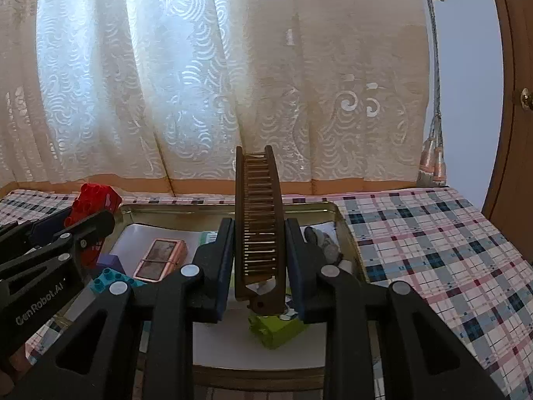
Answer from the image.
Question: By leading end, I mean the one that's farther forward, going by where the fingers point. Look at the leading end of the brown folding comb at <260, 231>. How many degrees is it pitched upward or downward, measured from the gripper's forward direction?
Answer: Up by 35°

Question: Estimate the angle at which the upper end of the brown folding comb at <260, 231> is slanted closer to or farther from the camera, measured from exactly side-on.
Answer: Farther by 28°

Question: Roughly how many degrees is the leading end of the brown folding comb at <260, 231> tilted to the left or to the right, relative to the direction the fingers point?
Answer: Left by 2°

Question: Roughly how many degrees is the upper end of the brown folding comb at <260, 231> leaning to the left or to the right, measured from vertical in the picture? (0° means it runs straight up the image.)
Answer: Left by 2°

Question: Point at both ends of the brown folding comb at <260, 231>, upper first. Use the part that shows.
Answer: <256, 145> and <263, 315>

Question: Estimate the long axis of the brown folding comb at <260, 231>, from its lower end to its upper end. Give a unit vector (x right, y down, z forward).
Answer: [-0.05, -0.85, 0.52]

